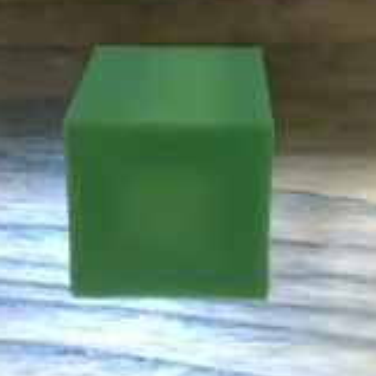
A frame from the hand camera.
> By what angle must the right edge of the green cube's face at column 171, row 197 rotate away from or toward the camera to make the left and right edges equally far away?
Turn it 2° away from the camera.
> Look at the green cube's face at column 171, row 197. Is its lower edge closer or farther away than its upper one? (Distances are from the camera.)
Farther away.
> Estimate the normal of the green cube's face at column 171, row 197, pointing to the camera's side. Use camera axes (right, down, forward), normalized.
[-0.02, 0.46, -0.89]
